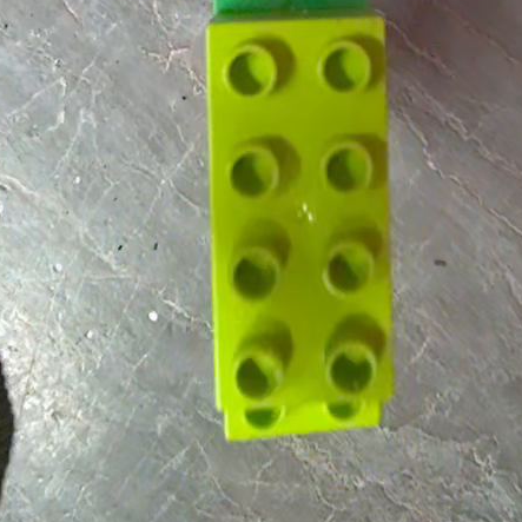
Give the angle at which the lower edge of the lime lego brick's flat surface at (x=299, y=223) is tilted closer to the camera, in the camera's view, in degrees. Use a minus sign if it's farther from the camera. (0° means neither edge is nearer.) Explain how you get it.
Normal (right, down, forward): [0.00, 0.35, -0.94]
Result: -18
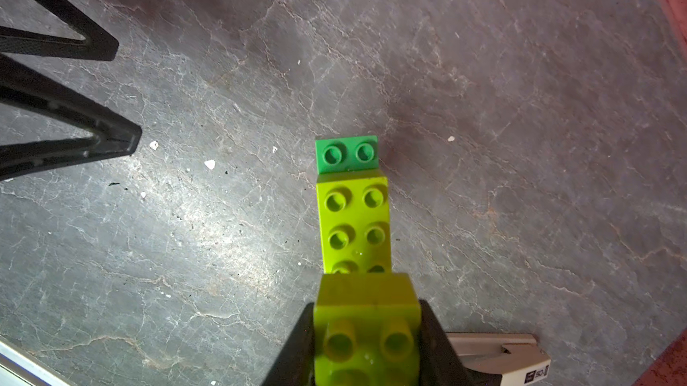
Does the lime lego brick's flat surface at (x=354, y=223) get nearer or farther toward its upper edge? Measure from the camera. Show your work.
Normal (right, down, forward): [0.03, 0.23, -0.97]
Result: Nearer.
